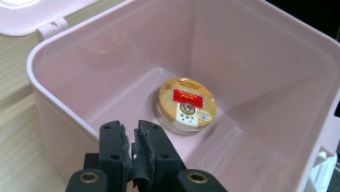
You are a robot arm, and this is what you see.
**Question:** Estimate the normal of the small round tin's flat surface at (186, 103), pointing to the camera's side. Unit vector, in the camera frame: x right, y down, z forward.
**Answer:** x=0.30, y=-0.60, z=-0.74

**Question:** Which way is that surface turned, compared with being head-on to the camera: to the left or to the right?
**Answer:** Right

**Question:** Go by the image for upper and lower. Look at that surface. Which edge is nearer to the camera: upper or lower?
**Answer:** Lower

